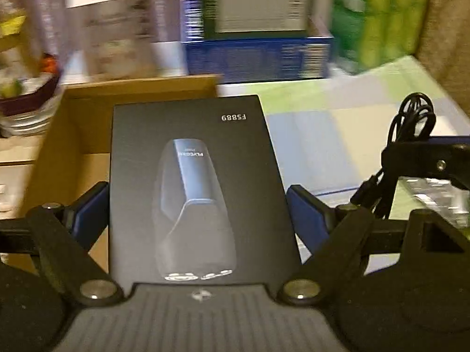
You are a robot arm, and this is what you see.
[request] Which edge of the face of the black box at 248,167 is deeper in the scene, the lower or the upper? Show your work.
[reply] Normal (right, down, forward): (0.10, -0.47, -0.87)
Result: Upper.
